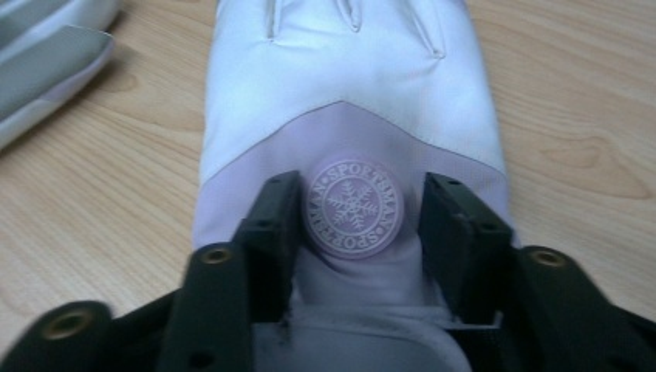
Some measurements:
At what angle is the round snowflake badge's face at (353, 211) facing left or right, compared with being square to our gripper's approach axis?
5 degrees left.

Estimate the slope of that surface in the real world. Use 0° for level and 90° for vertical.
17 degrees.

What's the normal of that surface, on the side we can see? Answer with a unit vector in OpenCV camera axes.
(-0.07, -0.15, -0.99)

